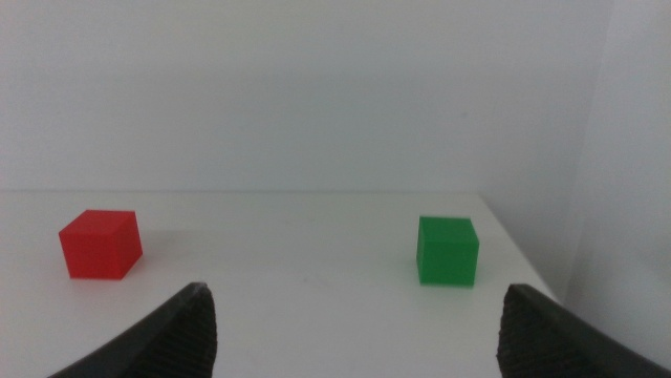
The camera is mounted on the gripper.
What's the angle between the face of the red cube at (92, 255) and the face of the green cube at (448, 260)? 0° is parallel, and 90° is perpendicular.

3°

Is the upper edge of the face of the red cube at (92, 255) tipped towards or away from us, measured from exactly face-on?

towards us

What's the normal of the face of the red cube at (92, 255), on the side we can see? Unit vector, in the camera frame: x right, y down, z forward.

[-0.03, 0.41, -0.91]

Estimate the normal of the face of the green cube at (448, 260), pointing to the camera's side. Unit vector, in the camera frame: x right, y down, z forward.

[-0.06, 0.45, -0.89]

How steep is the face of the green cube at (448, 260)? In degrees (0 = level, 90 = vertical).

86°

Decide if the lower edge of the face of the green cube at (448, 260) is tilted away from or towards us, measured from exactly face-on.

away from us

